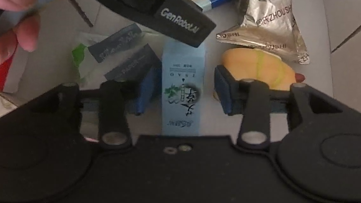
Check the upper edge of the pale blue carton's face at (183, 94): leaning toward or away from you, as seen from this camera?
toward
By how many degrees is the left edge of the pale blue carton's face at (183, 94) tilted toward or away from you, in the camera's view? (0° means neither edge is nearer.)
5° away
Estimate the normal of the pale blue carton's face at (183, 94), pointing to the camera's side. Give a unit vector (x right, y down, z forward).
x=-0.09, y=0.39, z=-0.92
